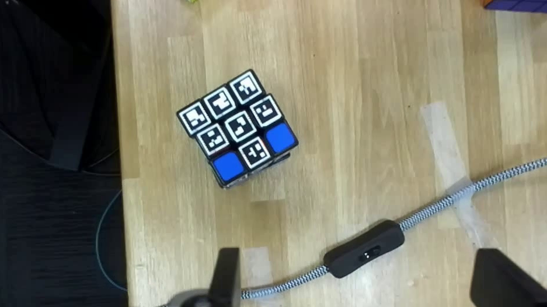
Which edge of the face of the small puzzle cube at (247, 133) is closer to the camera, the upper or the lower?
the lower edge
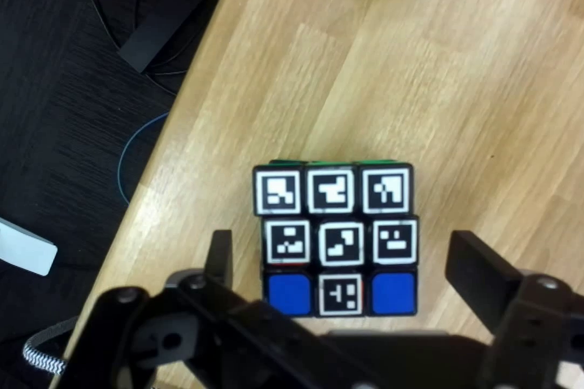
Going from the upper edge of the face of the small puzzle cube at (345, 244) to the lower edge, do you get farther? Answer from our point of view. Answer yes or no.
yes
